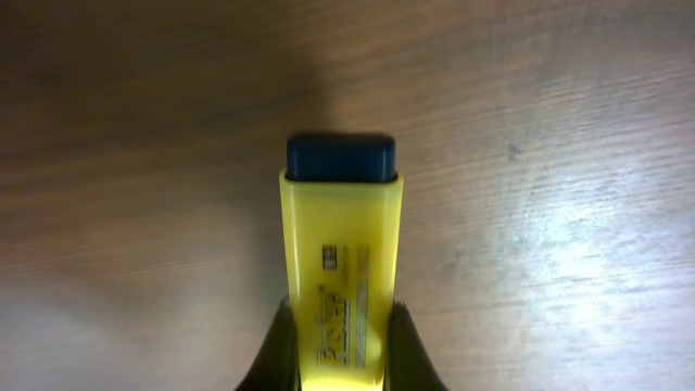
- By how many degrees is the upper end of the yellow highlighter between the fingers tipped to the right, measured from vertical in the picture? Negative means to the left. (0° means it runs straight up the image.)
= -3
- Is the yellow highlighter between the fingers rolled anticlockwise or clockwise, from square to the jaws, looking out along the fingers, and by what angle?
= Anticlockwise by 3 degrees
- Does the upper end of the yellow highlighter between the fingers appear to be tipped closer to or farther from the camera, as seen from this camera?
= Closer
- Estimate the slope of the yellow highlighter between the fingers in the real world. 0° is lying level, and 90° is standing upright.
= 7 degrees
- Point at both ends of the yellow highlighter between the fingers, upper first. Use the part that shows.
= <335, 133> and <348, 390>
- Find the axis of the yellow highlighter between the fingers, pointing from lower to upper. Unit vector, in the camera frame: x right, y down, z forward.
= [-0.04, -0.96, -0.27]
